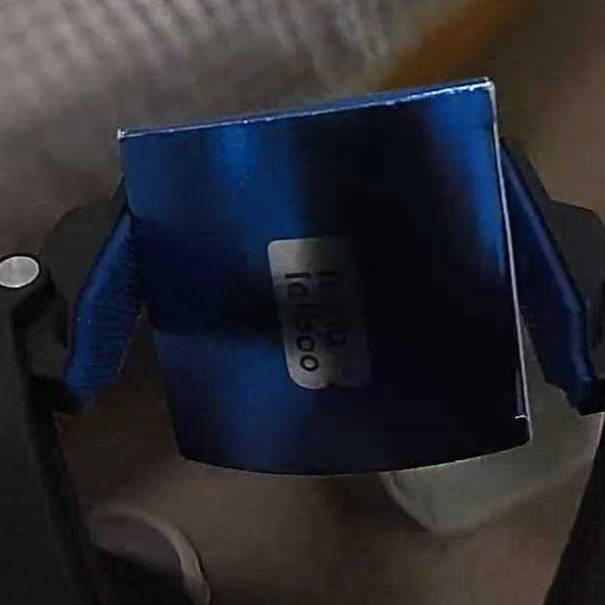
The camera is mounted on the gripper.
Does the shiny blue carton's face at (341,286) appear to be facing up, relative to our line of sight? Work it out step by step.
Normal (right, down, forward): (-0.18, 0.25, -0.95)
Result: no
